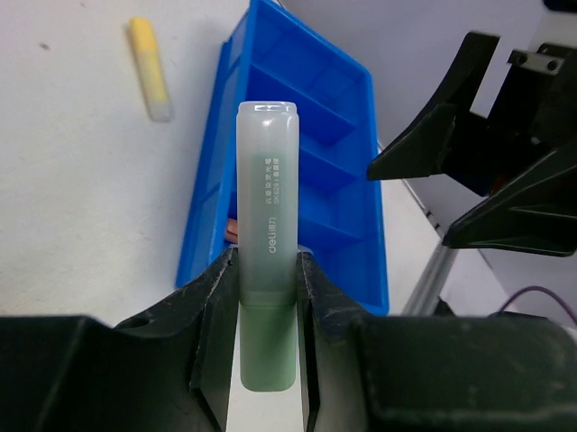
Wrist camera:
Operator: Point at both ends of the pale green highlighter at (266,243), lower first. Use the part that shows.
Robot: (264,391) and (269,101)
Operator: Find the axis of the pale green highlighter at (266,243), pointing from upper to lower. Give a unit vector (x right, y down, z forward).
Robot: (-0.02, 1.00, 0.06)
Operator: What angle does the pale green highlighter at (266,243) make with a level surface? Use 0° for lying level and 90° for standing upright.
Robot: 23°
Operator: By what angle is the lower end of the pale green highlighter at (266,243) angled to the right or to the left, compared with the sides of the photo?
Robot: To the left by 1°
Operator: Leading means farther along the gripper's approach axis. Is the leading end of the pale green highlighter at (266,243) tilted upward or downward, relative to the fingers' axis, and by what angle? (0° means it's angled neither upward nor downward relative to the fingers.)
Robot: Upward by 43°
